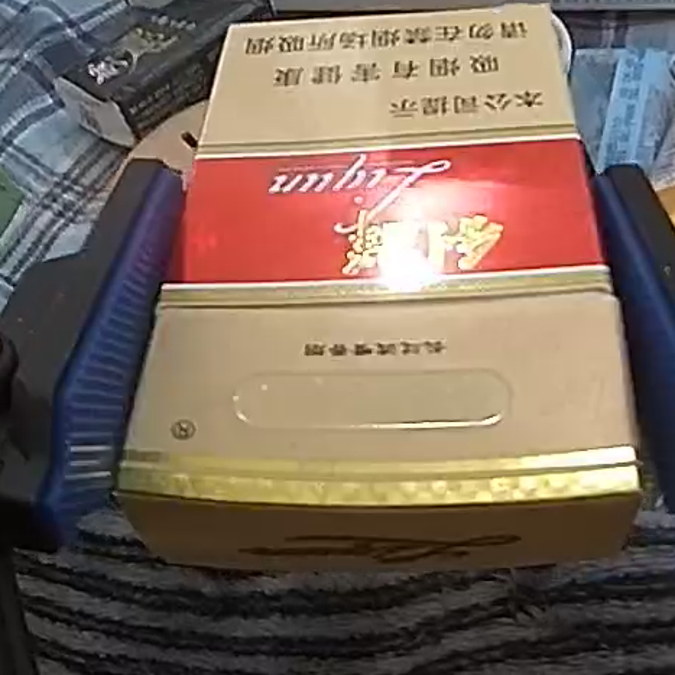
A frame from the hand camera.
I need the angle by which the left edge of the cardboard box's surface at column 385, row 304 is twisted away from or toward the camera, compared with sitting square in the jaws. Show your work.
Normal (right, down, forward): (-0.15, -0.54, -0.83)
Line between the fingertips: (1.00, 0.01, -0.04)
Result: 7 deg away

